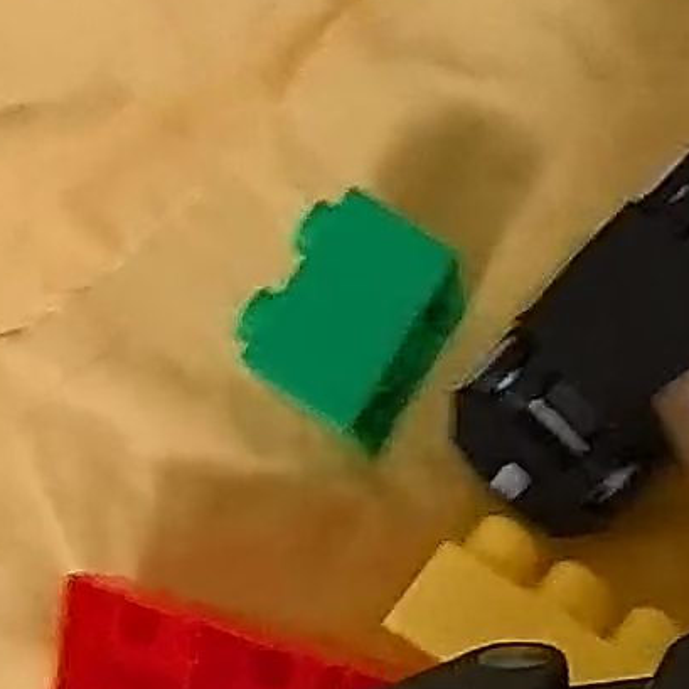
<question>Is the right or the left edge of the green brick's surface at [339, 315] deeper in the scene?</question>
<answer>The left edge</answer>
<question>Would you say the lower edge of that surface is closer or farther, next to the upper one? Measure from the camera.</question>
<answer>Closer</answer>
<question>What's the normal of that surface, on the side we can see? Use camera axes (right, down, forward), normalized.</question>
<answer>[-0.19, -0.27, -0.94]</answer>
